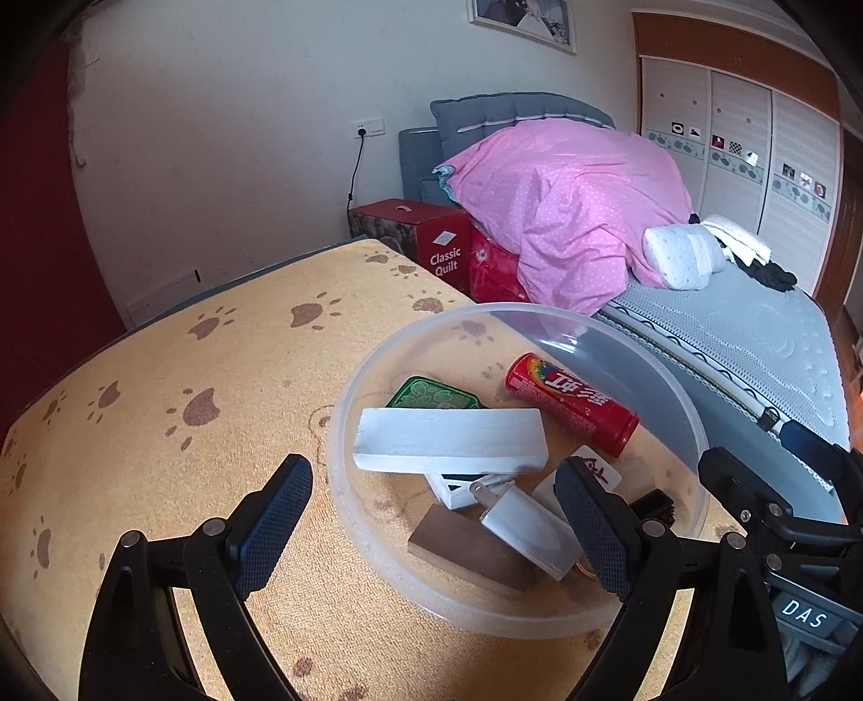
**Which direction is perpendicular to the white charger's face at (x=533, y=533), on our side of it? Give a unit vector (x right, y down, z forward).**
(-0.26, -0.57, -0.78)

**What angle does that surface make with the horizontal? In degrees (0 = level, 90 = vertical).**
19°

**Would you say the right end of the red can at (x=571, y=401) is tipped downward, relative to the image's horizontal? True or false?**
True

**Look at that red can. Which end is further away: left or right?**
The left end

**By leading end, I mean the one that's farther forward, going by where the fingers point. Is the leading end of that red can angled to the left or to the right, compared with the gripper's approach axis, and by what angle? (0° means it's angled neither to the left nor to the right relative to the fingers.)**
44° to the left

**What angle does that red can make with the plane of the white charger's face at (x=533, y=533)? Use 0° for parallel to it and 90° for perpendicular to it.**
2°

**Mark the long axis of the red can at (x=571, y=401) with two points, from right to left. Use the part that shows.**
(x=629, y=440) and (x=512, y=363)

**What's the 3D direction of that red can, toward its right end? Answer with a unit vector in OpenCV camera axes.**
(0.66, 0.46, -0.59)

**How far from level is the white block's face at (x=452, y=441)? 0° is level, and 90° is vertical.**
1°

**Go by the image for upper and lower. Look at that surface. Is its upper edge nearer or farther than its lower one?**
Farther

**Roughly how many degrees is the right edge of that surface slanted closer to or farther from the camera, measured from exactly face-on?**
0°

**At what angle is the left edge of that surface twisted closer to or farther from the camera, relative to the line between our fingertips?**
3° farther from the camera

